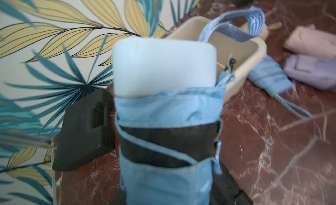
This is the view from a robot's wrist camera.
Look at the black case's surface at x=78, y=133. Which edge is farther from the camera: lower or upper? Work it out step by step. Normal (right, down, forward): x=-0.31, y=-0.45, z=-0.84
Result: Upper.
